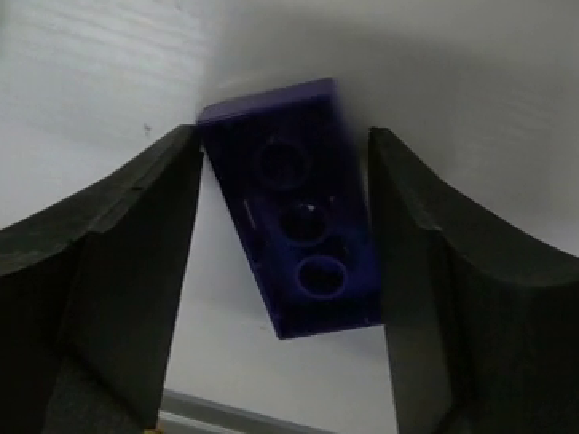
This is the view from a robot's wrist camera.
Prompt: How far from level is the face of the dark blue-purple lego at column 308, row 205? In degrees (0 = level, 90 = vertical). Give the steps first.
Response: Normal (right, down, forward): x=-0.09, y=0.54, z=-0.84
Up: x=-0.12, y=0.57, z=-0.82
Result: 3 degrees

